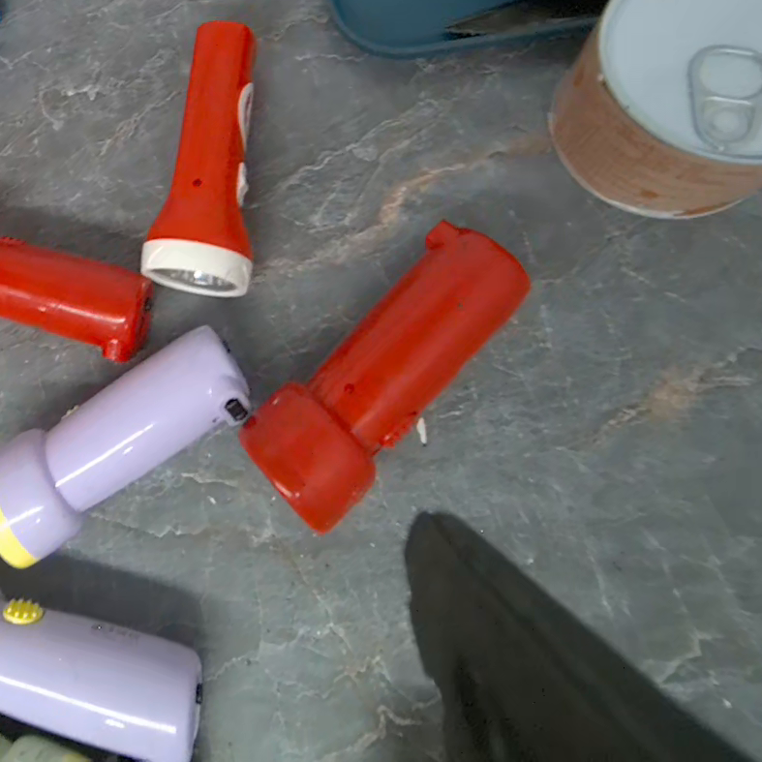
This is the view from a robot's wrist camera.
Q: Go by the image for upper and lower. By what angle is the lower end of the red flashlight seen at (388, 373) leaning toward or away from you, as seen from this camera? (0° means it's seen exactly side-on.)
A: 11 degrees toward
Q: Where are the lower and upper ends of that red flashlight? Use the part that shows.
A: (279, 494) and (503, 247)
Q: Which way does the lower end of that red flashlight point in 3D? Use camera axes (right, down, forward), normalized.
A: (-0.67, 0.72, -0.17)
